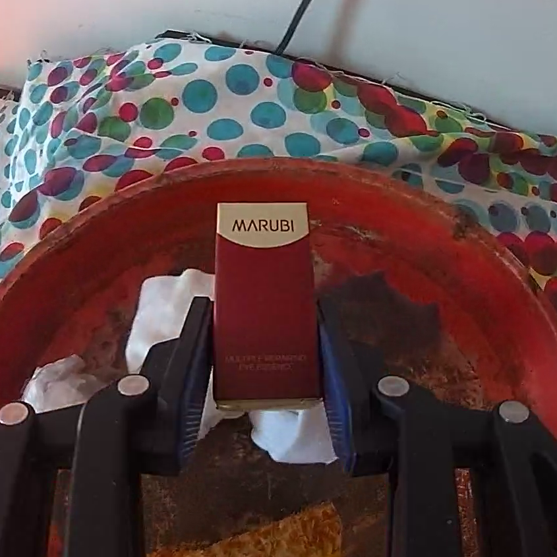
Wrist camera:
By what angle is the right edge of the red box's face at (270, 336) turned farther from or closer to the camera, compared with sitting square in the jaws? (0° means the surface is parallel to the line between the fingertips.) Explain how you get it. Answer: Normal (right, down, forward): (0.05, -0.36, -0.93)
Line between the fingertips: (1.00, 0.00, 0.05)
Result: 0 deg
